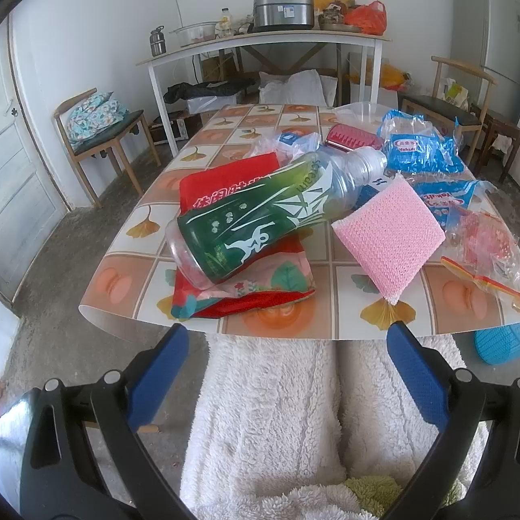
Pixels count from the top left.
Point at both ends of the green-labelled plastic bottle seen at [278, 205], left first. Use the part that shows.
[175, 263] and [384, 155]

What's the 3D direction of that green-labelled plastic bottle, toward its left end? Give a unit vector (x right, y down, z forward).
[-0.86, 0.49, -0.10]

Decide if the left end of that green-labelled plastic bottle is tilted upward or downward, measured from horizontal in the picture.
down

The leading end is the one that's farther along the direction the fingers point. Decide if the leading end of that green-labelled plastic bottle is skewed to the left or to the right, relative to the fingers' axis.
right

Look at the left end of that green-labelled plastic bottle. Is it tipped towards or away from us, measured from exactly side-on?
towards

